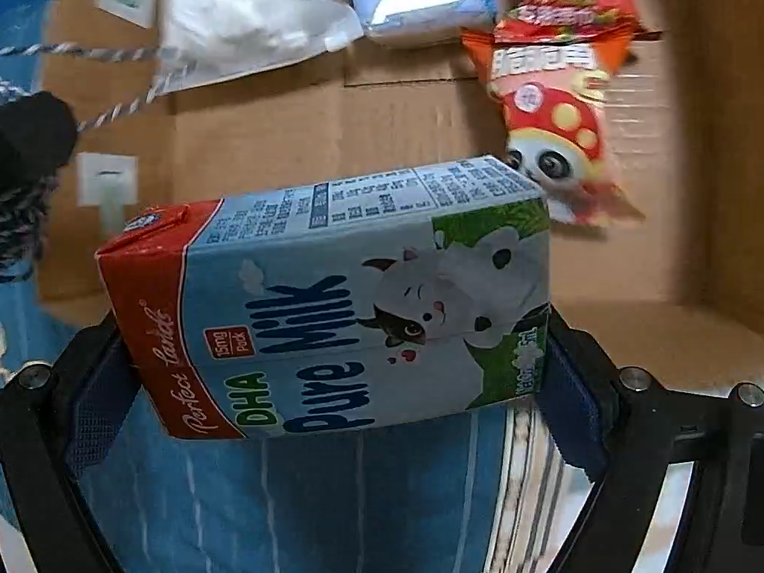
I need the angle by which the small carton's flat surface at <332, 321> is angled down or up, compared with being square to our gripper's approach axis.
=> 1° up
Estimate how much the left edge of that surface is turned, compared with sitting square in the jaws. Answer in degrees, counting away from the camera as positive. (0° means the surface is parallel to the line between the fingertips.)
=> 2
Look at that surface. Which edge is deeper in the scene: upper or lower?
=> lower
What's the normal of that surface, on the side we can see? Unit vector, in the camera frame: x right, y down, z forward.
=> (0.07, 0.50, -0.87)
